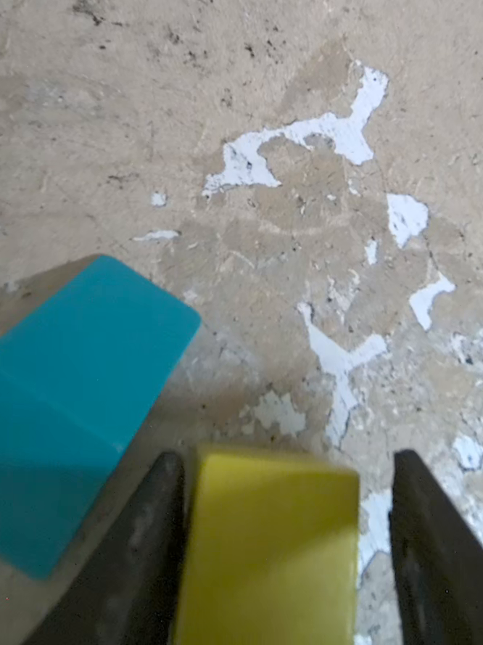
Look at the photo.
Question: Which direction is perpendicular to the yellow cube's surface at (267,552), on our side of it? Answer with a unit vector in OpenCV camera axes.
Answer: (0.03, -0.11, -0.99)

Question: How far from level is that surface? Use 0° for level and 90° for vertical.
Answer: 6°

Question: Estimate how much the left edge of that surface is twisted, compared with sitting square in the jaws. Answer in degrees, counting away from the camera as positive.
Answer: -7

